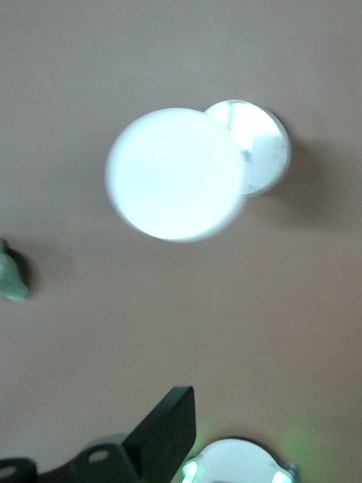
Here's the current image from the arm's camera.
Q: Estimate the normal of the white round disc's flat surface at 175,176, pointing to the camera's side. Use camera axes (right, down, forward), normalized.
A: [-0.36, -0.01, -0.93]
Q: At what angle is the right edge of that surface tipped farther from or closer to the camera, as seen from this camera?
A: closer by 22 degrees
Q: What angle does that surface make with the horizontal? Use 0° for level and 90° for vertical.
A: 15 degrees
